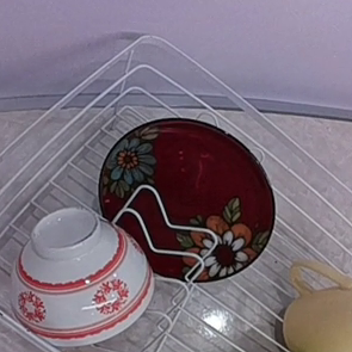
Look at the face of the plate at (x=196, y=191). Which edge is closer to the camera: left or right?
right
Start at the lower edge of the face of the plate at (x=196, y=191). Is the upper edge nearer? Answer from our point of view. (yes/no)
yes
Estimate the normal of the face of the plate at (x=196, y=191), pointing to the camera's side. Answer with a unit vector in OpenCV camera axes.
x=-0.34, y=0.25, z=-0.91
